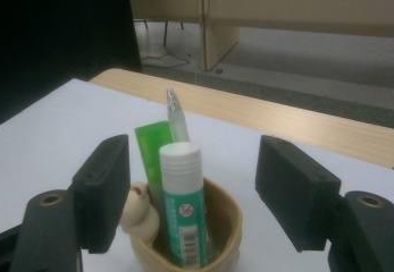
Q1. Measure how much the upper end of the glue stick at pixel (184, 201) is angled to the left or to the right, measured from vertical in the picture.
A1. left by 4 degrees

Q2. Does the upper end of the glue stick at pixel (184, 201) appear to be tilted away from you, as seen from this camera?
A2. no

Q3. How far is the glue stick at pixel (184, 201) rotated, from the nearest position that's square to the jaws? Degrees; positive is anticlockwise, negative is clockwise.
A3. 4

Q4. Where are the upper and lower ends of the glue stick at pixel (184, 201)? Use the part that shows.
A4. (181, 142) and (189, 267)

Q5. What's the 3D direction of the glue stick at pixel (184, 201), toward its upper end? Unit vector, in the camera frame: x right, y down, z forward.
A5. (-0.05, -0.98, -0.20)

